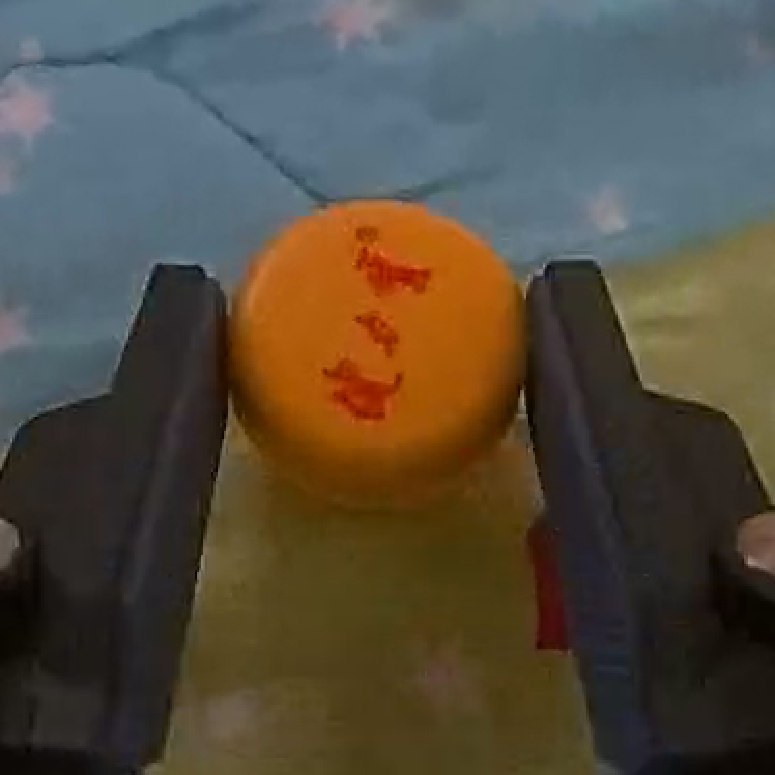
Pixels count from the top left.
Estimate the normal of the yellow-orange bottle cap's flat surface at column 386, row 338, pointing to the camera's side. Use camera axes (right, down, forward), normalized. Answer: [0.08, -0.35, -0.93]
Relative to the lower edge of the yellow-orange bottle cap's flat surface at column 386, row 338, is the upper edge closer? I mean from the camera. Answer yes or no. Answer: no
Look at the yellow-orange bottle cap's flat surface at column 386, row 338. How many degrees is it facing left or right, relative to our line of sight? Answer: right by 5°
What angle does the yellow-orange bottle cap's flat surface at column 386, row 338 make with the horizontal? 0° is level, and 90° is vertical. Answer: 3°
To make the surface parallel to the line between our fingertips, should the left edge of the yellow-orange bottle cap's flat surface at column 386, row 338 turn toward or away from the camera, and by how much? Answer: turn it away from the camera by 3°
